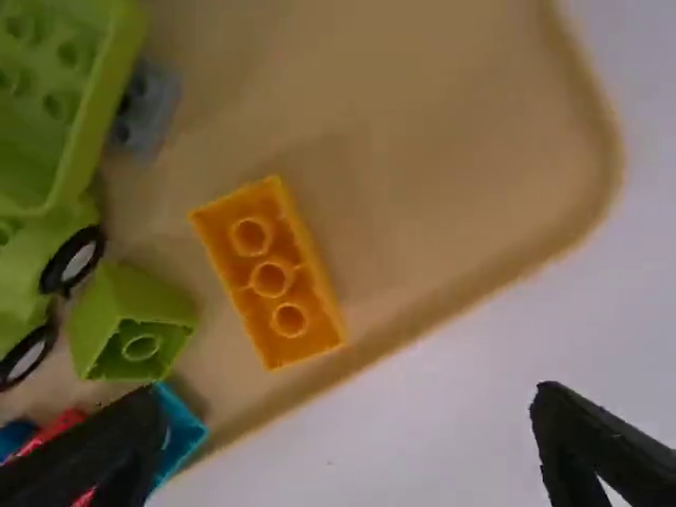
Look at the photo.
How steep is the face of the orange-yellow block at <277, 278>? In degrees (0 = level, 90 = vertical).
3 deg
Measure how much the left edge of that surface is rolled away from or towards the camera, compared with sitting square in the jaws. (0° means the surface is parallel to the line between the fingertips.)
away by 1 deg
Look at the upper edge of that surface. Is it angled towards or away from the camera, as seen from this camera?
towards
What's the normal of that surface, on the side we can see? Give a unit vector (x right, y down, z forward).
x=-0.05, y=0.23, z=-0.97
